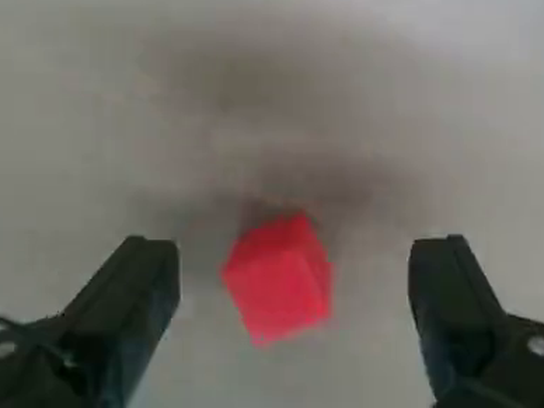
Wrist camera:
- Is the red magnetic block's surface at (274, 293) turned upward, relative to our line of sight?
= No
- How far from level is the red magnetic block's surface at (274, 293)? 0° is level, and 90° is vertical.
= 1 degree
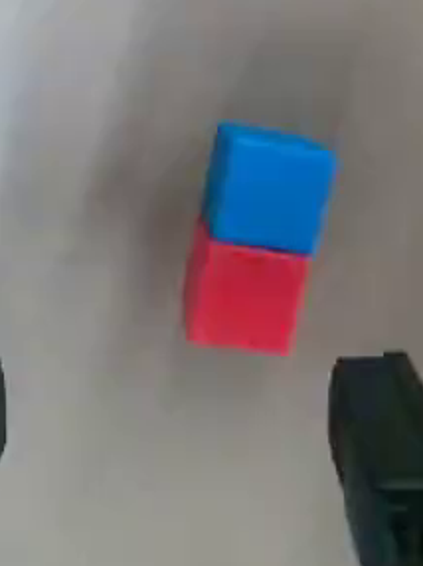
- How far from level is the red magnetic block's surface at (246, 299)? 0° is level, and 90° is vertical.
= 2 degrees
